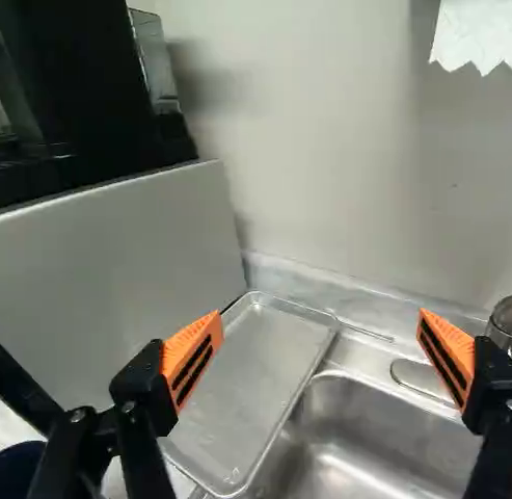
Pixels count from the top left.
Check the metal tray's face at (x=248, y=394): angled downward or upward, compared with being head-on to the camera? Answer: Upward
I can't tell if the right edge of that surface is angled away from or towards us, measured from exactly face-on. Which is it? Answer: Towards us
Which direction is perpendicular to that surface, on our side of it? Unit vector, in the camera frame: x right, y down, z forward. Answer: x=-0.15, y=-0.89, z=-0.44
